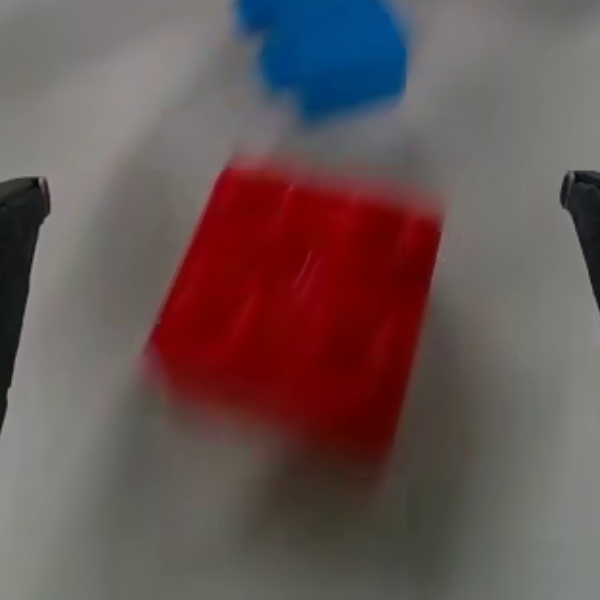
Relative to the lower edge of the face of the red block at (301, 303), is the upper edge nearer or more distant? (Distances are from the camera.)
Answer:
More distant
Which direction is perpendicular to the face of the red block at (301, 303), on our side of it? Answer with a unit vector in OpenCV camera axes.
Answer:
x=-0.02, y=-0.39, z=-0.92
